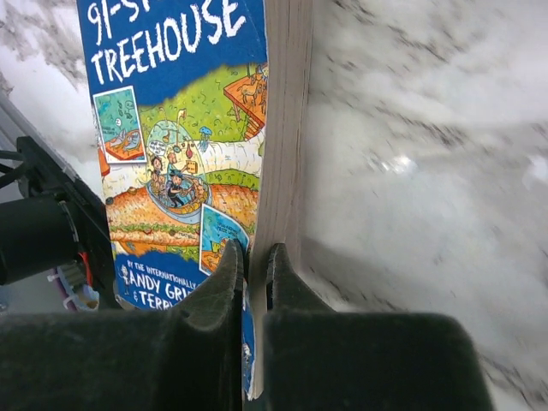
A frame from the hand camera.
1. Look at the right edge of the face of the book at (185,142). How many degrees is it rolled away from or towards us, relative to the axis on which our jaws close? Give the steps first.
Normal (right, down, forward): x=-0.58, y=0.25, z=-0.77
Line between the fingertips: x=1.00, y=-0.02, z=-0.02
Result: towards by 35 degrees
